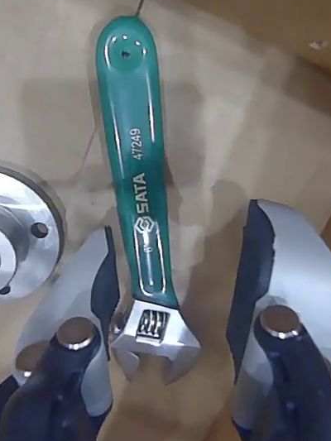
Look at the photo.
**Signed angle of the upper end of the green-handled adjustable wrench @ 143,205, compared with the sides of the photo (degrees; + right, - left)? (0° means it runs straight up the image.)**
-5

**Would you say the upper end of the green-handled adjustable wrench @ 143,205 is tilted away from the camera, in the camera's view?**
No.

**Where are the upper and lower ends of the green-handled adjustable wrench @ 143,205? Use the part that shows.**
126,16 and 159,383

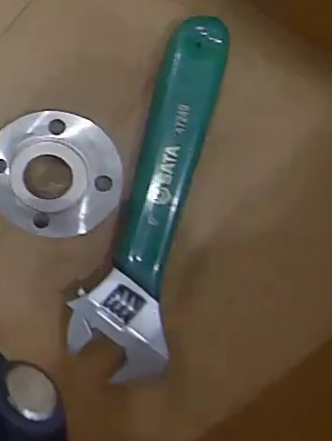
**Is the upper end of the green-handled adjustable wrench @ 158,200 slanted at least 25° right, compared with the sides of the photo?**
No.

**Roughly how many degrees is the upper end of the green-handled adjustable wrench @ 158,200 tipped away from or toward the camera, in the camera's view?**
8° toward.

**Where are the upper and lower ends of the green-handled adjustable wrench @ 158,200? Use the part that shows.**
206,16 and 104,378

